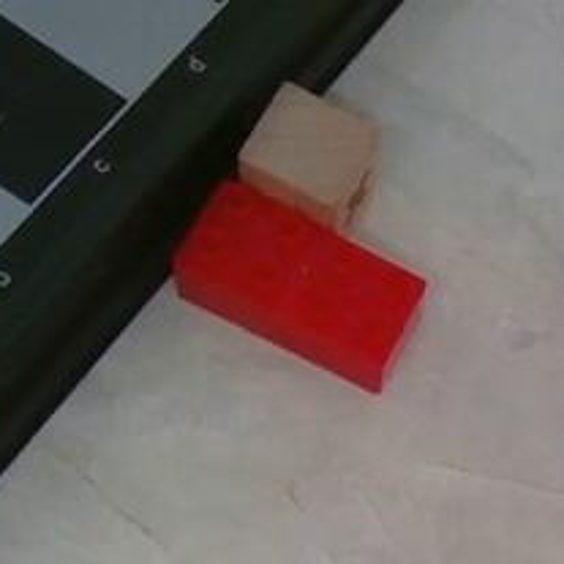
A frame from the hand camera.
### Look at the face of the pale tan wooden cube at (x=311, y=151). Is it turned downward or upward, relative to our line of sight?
Upward.

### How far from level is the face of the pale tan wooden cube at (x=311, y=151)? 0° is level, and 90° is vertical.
5 degrees.

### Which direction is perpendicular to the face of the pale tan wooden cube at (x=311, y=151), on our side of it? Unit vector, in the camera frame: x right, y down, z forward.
[0.05, -0.45, -0.89]

